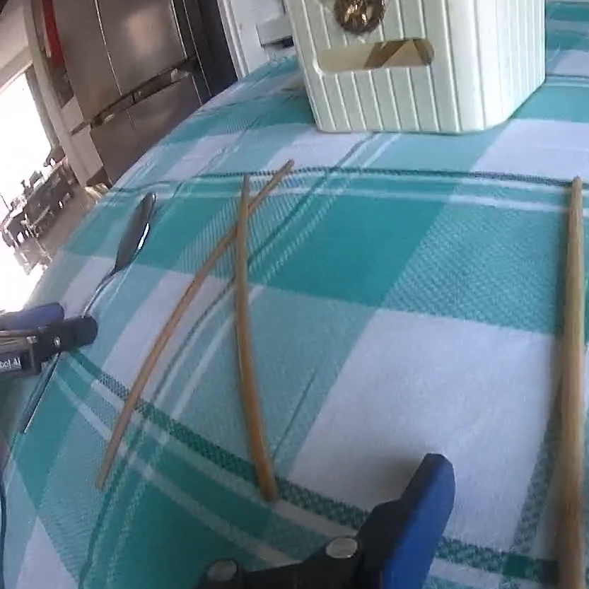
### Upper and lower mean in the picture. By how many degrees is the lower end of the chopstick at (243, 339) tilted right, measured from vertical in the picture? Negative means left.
4

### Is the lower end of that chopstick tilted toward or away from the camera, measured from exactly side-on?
Toward

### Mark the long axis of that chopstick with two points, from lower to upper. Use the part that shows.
(269, 502) and (246, 174)

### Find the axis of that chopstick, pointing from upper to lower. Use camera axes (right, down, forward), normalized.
(0.12, 0.64, -0.76)

